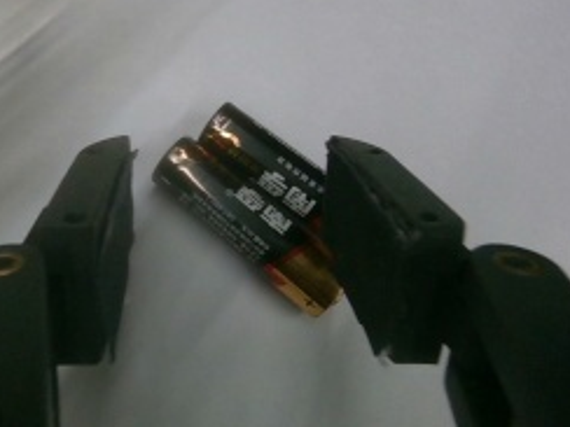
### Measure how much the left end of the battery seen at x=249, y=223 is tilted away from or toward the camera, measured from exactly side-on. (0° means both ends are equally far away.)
0°

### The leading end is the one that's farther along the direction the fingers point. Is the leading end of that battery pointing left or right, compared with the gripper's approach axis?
Left

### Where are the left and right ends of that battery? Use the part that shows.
x=168, y=152 and x=337, y=300

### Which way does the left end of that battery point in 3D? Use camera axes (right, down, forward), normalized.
[-0.76, -0.65, -0.04]

